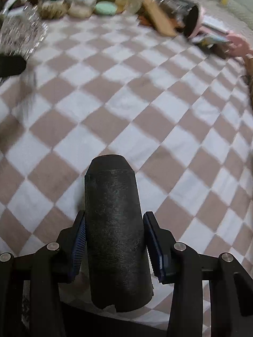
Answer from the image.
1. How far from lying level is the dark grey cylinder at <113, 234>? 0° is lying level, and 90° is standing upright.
9°
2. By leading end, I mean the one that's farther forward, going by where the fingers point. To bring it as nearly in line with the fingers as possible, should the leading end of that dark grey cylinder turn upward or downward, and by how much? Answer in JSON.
{"turn": "down", "degrees": 54}
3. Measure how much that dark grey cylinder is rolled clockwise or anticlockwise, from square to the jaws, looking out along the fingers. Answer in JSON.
{"direction": "anticlockwise", "degrees": 7}
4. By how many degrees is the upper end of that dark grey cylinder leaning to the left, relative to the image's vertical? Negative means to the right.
6
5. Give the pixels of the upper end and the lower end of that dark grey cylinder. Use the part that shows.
<106, 155> and <122, 311>
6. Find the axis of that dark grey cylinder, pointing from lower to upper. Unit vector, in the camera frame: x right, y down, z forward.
(-0.12, -0.92, 0.38)
